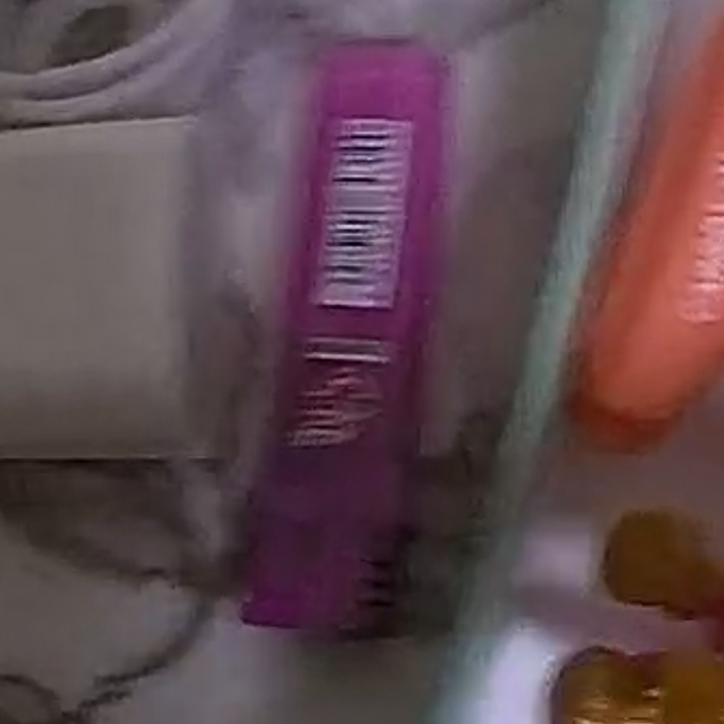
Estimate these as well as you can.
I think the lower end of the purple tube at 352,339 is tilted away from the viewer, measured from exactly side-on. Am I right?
Nope
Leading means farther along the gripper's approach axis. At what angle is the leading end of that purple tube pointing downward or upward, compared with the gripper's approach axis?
52 degrees upward
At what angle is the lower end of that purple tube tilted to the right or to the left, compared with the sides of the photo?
8 degrees to the left
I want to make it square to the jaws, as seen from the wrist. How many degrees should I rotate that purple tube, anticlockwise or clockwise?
Turn it 10 degrees anticlockwise
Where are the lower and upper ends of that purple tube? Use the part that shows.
310,637 and 393,40
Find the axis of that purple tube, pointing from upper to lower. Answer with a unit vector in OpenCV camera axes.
[-0.13, 0.96, -0.24]
